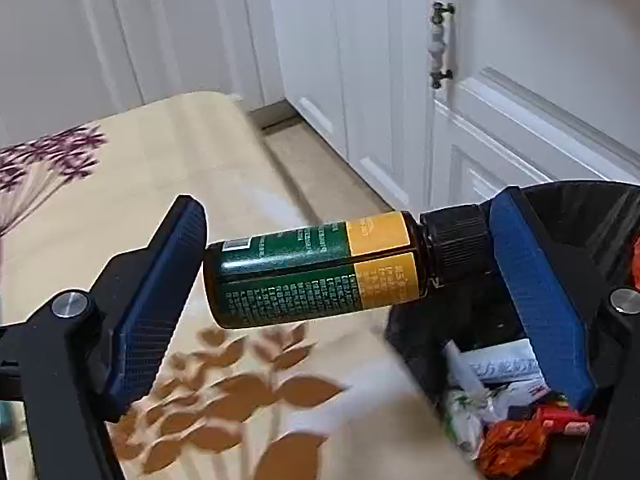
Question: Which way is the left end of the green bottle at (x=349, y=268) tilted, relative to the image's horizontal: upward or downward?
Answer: Down.

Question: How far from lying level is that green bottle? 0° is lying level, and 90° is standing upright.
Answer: 2°.

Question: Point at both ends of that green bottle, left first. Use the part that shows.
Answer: (x=205, y=293) and (x=490, y=233)

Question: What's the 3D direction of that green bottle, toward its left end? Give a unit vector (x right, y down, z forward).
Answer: x=-0.98, y=0.20, z=0.02

